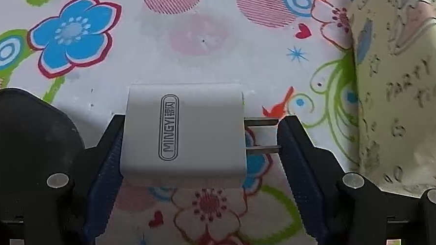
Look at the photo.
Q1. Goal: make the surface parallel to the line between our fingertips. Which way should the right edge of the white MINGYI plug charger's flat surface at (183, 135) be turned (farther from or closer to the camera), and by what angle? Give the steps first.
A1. Normal (right, down, forward): x=0.01, y=-0.38, z=-0.93
Line between the fingertips: x=1.00, y=0.00, z=0.05
Result: Turn it 2° farther from the camera.

